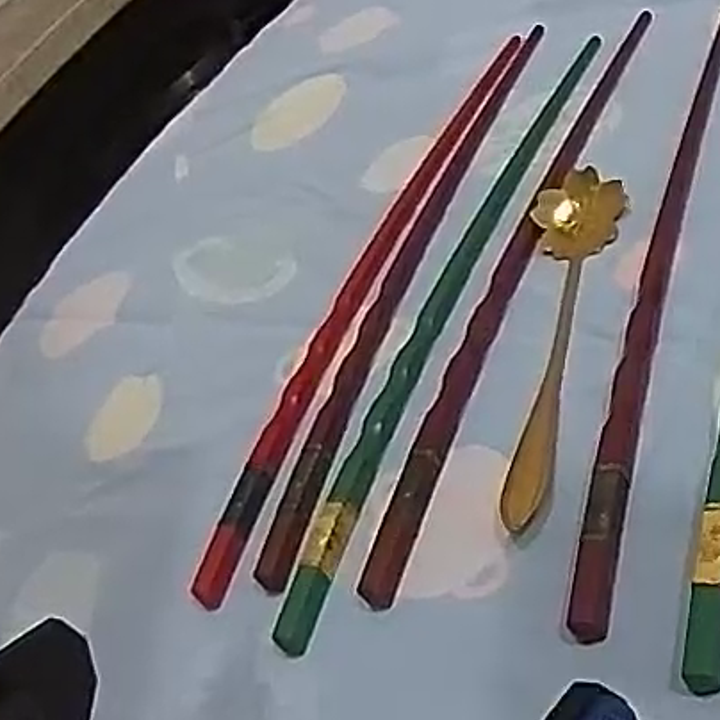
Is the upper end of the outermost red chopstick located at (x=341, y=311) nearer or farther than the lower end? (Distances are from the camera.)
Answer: farther
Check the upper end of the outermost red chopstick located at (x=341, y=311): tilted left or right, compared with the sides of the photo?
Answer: right
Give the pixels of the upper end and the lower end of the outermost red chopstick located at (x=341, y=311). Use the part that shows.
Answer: (x=518, y=35) and (x=201, y=606)
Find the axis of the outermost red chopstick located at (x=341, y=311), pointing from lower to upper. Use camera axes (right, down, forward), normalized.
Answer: [0.41, -0.73, 0.55]
